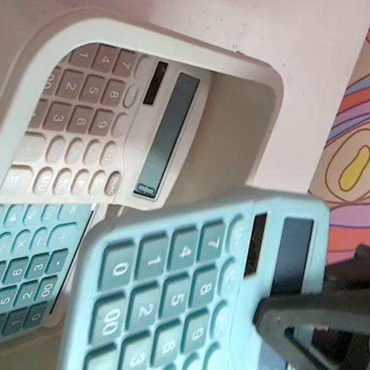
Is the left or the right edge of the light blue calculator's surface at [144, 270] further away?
Right
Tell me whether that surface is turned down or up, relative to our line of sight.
Down
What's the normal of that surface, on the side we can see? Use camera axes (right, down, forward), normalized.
(0.44, 0.43, -0.78)
